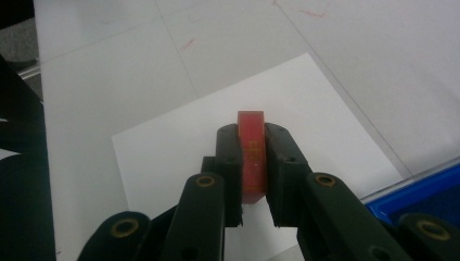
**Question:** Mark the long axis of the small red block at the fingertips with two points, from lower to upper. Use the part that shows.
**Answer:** (257, 203) and (248, 110)

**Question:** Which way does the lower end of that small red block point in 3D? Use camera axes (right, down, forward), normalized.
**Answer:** [0.05, 0.90, -0.44]

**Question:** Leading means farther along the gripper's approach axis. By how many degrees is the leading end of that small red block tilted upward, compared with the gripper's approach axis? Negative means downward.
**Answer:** 46

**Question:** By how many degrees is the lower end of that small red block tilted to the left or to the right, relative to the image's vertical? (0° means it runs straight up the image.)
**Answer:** Right by 6 degrees.

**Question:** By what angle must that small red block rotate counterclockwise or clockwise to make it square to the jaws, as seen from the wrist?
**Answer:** Turn it CW by 4 degrees.

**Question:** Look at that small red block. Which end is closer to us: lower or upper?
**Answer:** Lower.

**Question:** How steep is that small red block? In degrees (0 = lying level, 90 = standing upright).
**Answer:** 2 degrees.

